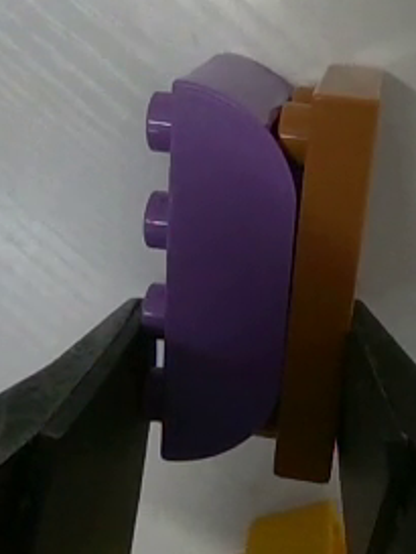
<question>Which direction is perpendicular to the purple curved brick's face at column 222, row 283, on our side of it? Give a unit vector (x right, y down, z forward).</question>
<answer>x=-0.16, y=0.39, z=-0.91</answer>
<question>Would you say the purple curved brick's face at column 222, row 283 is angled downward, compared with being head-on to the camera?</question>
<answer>yes</answer>
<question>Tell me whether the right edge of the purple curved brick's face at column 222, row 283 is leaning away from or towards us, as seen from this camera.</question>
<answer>towards</answer>
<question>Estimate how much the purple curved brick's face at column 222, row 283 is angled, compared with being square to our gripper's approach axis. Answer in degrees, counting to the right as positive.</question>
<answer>-5</answer>
